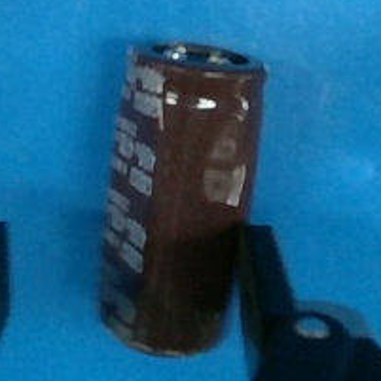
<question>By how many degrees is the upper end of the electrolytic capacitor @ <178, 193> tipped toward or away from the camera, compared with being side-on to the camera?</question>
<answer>20 deg toward the camera</answer>
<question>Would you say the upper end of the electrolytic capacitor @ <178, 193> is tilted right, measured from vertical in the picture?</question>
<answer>yep</answer>
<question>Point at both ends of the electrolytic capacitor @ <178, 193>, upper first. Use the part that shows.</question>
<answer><204, 45> and <150, 354></answer>
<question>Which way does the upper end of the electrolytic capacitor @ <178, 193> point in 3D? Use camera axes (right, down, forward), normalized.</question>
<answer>[0.17, -0.93, -0.31]</answer>
